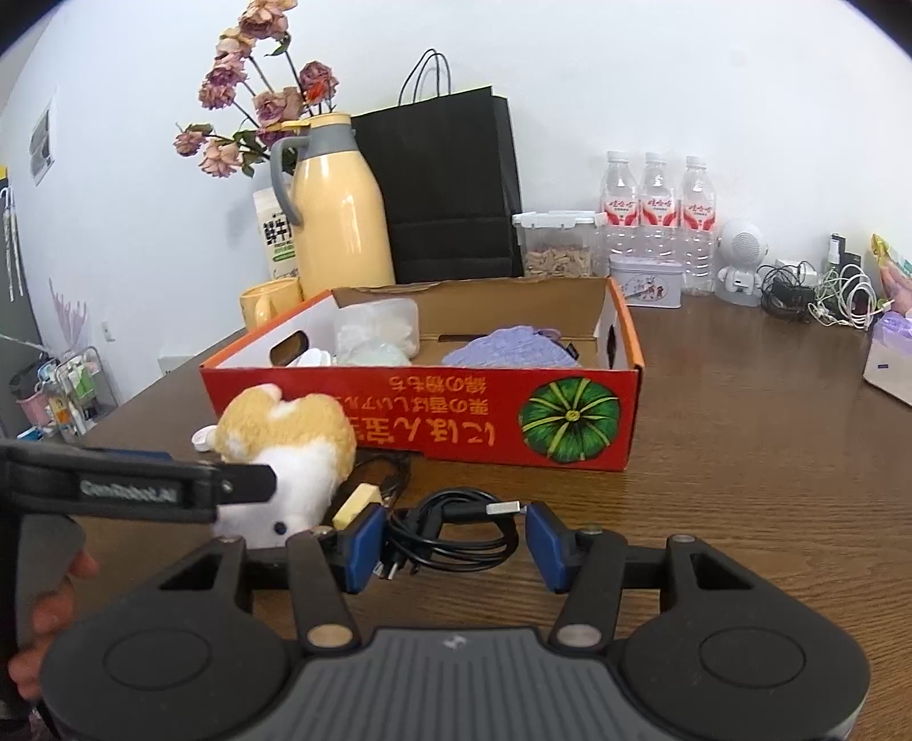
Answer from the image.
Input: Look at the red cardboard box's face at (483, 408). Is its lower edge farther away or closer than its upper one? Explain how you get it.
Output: Normal (right, down, forward): (-0.24, 0.46, -0.86)
Result: Farther away
